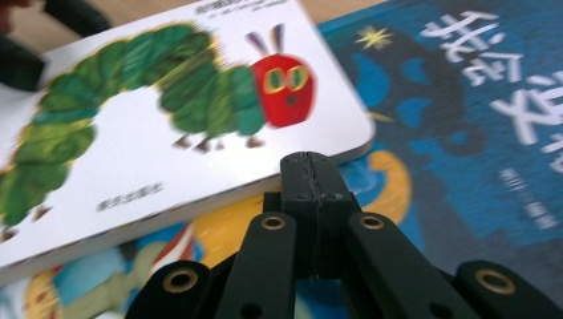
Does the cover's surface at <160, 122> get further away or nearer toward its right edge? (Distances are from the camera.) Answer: Nearer.
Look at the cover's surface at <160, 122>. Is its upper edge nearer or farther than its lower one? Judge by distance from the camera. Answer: Farther.
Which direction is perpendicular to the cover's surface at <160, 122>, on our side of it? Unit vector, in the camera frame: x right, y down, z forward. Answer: x=-0.12, y=-0.47, z=-0.88
